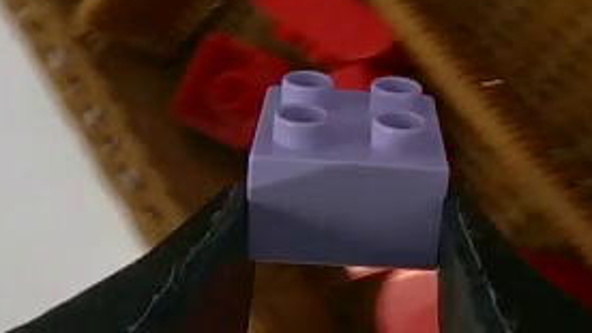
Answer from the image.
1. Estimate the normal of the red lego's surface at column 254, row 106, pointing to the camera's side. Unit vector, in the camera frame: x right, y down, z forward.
[-0.26, -0.08, -0.96]
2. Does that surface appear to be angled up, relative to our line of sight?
Yes
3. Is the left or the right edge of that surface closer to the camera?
Right
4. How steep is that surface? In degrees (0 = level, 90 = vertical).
14°
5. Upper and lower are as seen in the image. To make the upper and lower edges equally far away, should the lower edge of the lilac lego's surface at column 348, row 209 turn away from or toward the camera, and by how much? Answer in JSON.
{"turn": "toward", "degrees": 28}
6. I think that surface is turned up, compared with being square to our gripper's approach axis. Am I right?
Yes
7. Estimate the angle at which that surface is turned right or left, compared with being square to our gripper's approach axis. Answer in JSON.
{"direction": "right", "degrees": 3}
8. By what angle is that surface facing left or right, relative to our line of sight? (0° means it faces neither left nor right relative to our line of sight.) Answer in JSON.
{"direction": "none", "degrees": 0}
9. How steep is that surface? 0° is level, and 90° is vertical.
39°
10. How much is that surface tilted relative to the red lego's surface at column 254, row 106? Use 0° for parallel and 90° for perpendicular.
31°
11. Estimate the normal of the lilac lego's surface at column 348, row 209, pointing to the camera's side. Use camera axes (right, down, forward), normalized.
[-0.06, 0.42, -0.91]
